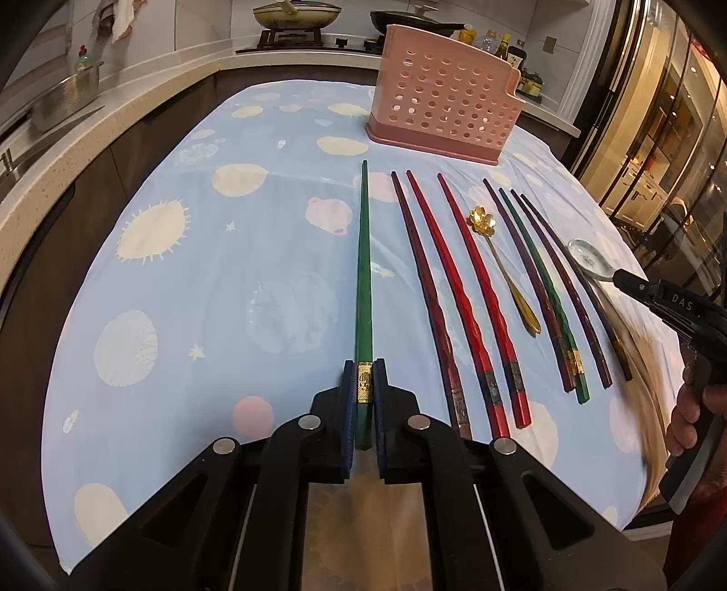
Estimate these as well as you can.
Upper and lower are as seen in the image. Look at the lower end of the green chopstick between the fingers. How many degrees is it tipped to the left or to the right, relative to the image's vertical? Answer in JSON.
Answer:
{"direction": "none", "degrees": 0}
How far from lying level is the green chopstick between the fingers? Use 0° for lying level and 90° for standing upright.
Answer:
2 deg
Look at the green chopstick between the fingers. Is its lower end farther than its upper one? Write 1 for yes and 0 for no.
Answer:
0
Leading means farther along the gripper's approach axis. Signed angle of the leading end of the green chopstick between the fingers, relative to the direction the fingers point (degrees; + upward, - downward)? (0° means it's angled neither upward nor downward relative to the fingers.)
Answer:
37
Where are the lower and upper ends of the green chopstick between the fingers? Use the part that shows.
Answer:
<364, 449> and <364, 160>
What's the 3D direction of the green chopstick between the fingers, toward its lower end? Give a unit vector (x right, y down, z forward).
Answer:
x=0.00, y=0.80, z=-0.61
